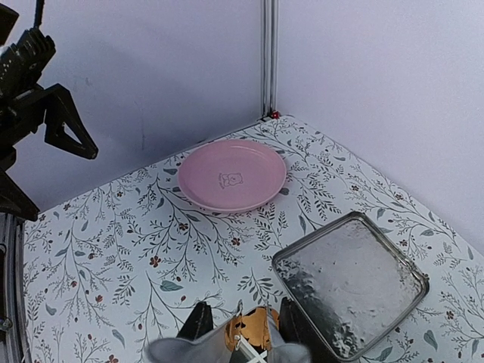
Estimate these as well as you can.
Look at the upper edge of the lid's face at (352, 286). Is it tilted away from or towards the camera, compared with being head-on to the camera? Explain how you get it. Normal (right, down, forward): x=-0.04, y=-0.74, z=-0.67
Result: away from the camera
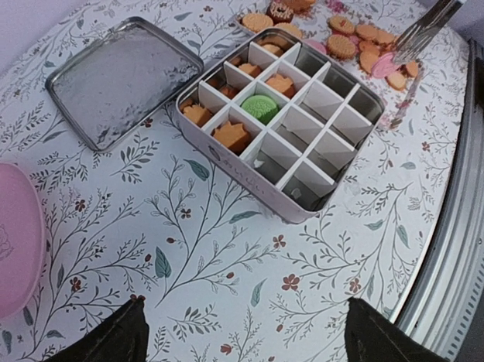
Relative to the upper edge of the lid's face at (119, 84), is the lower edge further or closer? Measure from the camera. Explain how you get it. Normal (right, down, forward): x=0.09, y=-0.29, z=-0.95
Result: closer
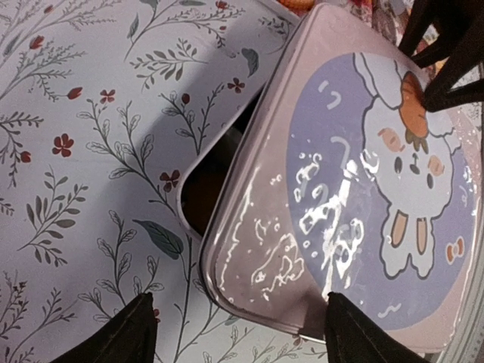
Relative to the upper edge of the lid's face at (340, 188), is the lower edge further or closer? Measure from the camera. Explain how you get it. Normal (right, down, forward): x=0.26, y=-0.16, z=-0.95
Result: closer
